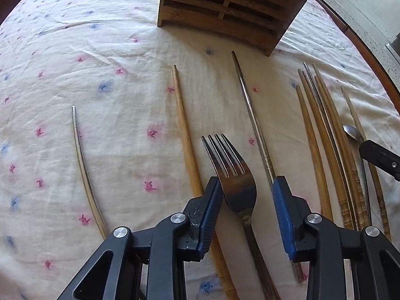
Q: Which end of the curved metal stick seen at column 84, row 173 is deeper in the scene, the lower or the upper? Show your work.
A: Ends: upper column 74, row 105; lower column 106, row 238
Axis, lower to upper (right, down, forward): [-0.43, -0.85, 0.29]
Result: the upper end
